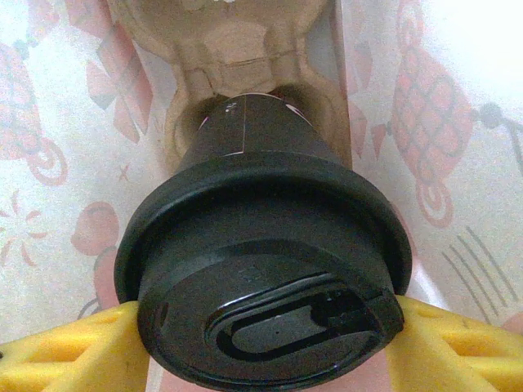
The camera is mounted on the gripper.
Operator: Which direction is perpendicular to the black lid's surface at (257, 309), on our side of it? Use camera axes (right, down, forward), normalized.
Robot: x=0.02, y=0.52, z=-0.86
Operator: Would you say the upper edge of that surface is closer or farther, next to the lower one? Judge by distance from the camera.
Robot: Closer
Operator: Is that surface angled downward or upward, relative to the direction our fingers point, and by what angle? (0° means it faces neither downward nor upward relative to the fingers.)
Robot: 6° down
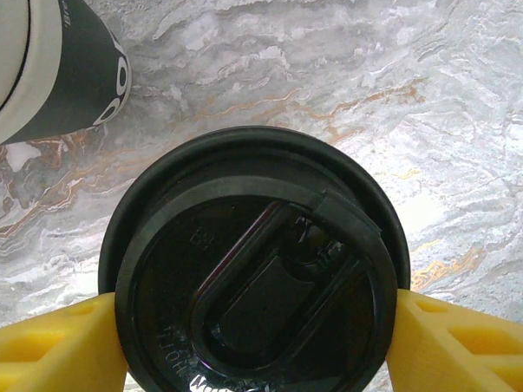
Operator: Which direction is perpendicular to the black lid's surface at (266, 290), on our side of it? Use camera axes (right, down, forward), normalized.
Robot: x=0.01, y=0.27, z=-0.96
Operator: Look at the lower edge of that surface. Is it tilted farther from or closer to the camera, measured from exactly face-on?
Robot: Farther
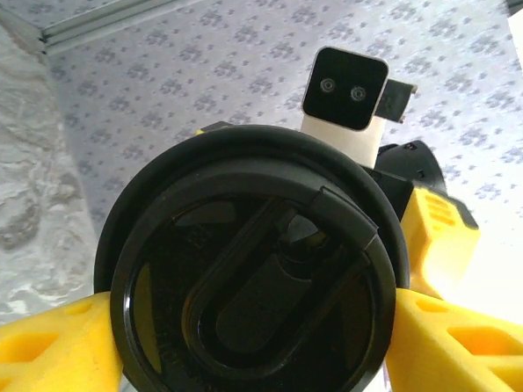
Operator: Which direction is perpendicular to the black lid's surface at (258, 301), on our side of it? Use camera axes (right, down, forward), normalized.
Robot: x=0.00, y=0.15, z=-0.99
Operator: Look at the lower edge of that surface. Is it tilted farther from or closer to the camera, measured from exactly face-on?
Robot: Farther
